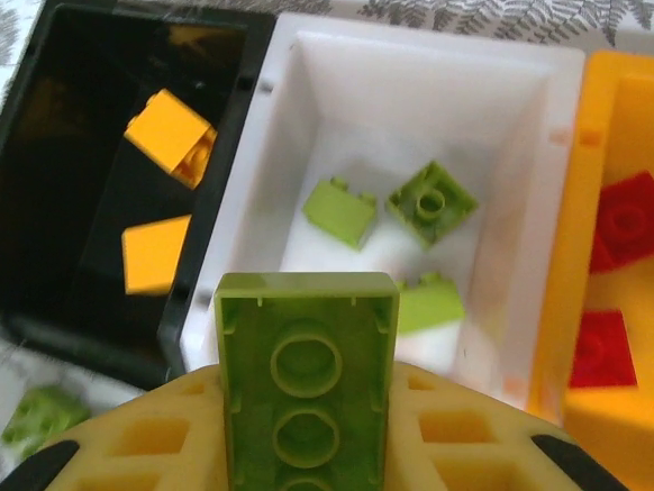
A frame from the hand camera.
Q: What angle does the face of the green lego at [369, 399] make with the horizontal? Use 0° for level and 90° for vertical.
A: 24 degrees
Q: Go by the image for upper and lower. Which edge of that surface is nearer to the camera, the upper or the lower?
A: upper
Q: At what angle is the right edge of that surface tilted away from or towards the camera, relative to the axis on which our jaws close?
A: towards by 1 degree
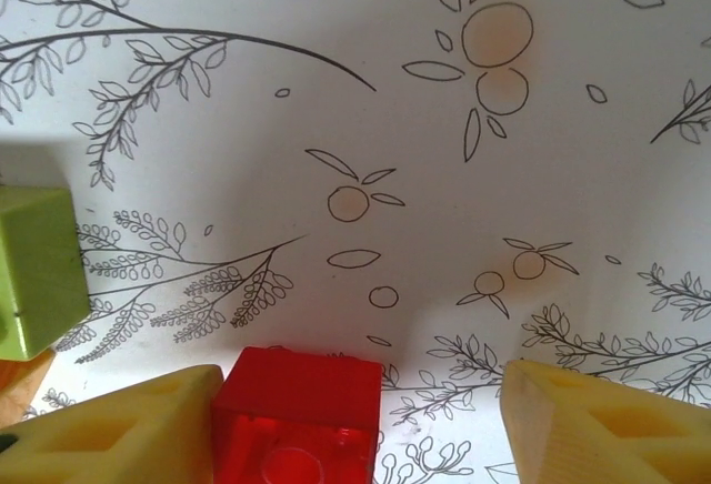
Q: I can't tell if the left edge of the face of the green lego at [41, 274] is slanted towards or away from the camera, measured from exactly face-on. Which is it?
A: towards
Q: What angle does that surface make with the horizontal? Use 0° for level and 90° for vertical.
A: 81 degrees
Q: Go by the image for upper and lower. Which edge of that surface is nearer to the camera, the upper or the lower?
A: upper
